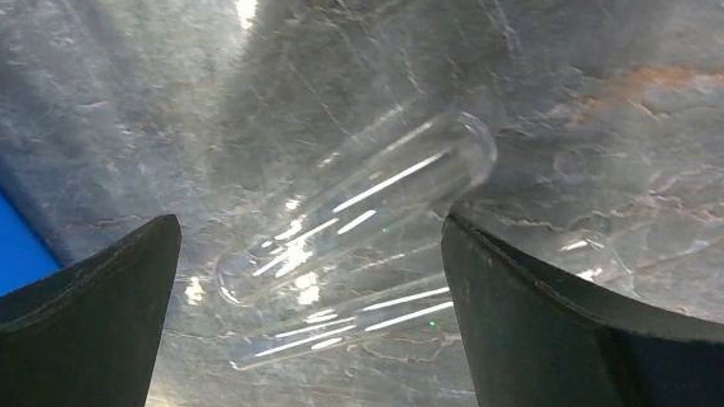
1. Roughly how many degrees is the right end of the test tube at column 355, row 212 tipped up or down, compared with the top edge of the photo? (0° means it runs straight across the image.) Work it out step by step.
Ends: right column 487, row 129; left column 222, row 294
Result: 32 degrees up
